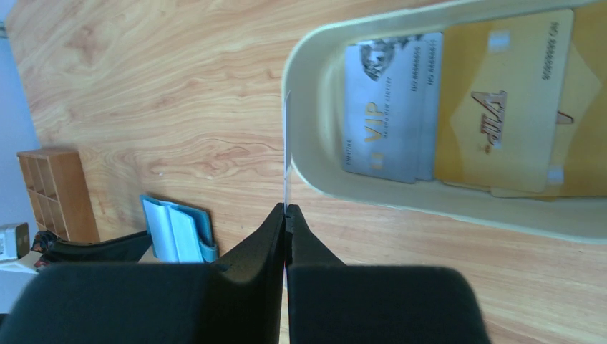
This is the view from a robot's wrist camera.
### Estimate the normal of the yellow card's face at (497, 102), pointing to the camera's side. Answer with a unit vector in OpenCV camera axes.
[-0.61, 0.23, -0.76]

